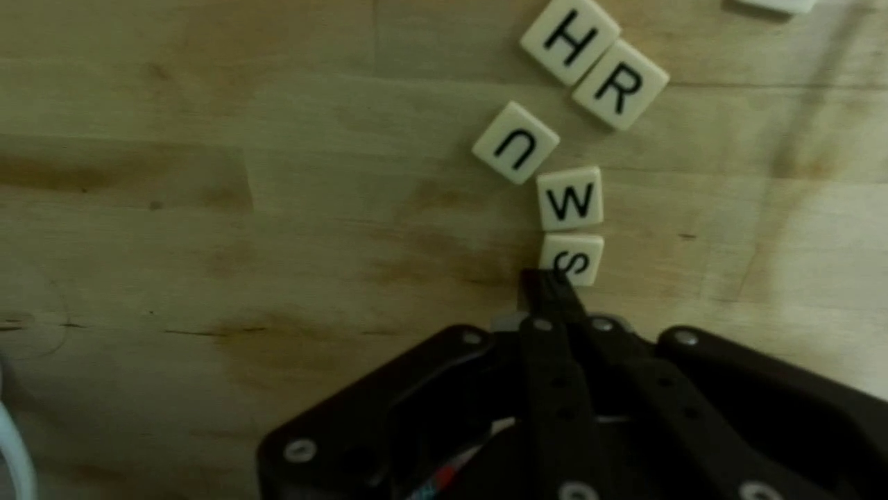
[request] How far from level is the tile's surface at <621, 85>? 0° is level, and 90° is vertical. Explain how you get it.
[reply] Normal (right, down, forward): [-0.06, 0.50, -0.86]
Up: [-0.06, 0.53, -0.84]
Result: 2°
